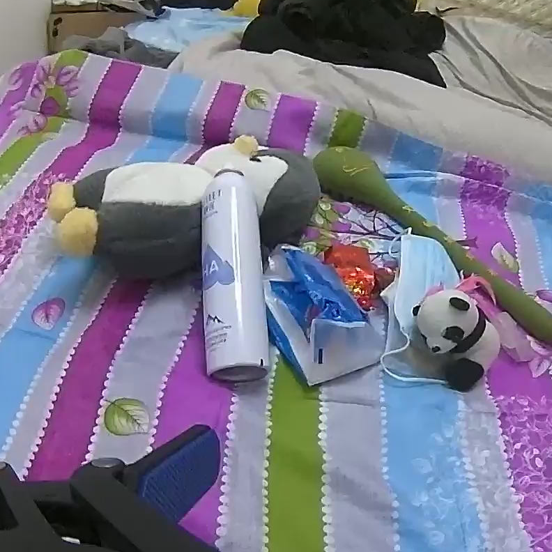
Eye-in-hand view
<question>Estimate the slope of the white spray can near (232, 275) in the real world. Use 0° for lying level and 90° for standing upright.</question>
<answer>22°</answer>
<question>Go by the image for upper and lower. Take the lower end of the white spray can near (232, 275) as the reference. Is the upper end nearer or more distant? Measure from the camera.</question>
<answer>More distant</answer>
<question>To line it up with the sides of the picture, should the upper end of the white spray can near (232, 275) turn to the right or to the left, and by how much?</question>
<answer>Turn it 4° right</answer>
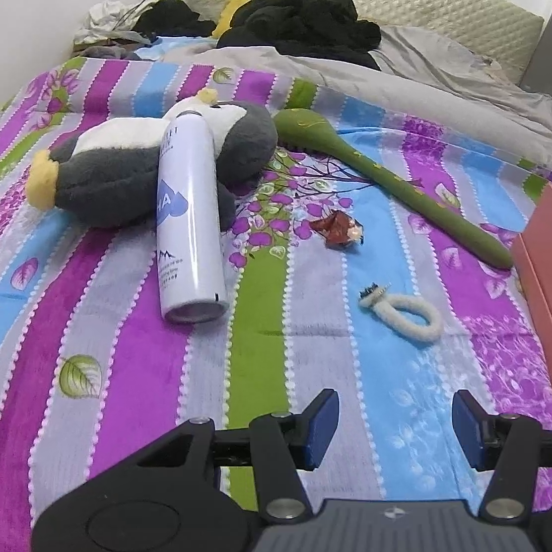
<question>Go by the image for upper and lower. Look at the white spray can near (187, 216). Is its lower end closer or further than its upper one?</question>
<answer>Closer</answer>
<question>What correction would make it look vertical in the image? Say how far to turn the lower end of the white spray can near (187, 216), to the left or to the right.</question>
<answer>Turn it 2° left</answer>
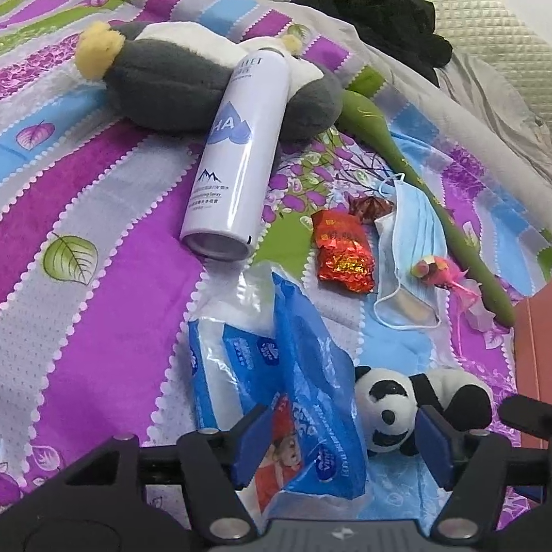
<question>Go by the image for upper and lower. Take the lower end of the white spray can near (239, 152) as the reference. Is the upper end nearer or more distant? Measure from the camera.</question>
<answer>More distant</answer>
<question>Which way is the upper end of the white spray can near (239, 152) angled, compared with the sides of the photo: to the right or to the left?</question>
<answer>Right</answer>
